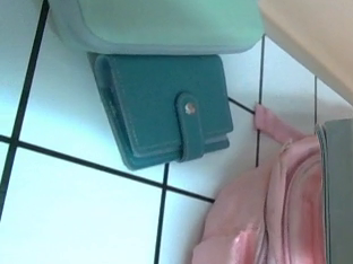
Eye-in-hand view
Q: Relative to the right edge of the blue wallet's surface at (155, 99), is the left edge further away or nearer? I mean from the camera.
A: nearer
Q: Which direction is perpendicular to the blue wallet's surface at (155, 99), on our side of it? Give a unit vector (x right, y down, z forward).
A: [0.64, -0.16, -0.75]
